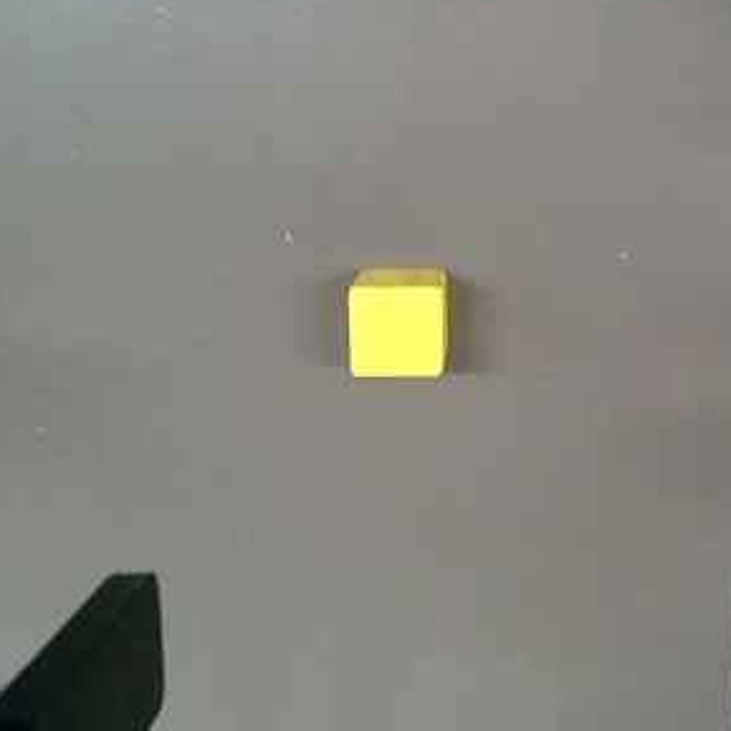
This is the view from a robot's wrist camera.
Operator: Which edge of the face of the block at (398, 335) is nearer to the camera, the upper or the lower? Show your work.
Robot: Normal (right, down, forward): (-0.15, 0.29, -0.95)
Result: the upper edge
